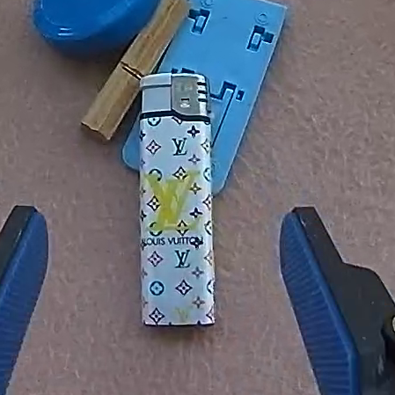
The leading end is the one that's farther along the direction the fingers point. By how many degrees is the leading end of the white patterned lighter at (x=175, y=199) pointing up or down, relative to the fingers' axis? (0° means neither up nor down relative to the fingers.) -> up by 55 degrees
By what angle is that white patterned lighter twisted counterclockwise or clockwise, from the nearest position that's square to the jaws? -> counterclockwise by 2 degrees
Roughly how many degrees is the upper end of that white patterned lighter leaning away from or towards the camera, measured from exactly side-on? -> away by 8 degrees
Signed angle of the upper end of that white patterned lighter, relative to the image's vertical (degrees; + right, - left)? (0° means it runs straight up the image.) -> -2
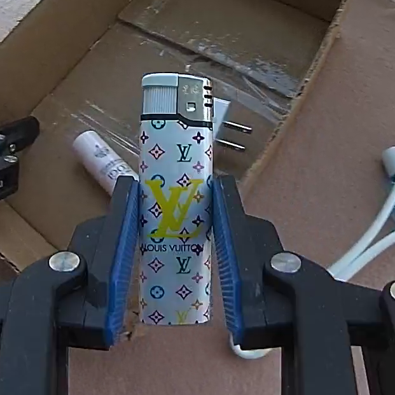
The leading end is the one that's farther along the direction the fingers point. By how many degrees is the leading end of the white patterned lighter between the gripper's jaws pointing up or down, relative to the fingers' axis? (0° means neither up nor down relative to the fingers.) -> up by 62 degrees
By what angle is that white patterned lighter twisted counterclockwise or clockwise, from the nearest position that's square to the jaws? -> clockwise by 2 degrees
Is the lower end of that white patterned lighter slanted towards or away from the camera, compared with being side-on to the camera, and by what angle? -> away by 3 degrees
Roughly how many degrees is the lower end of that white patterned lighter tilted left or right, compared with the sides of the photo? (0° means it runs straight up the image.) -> left by 2 degrees
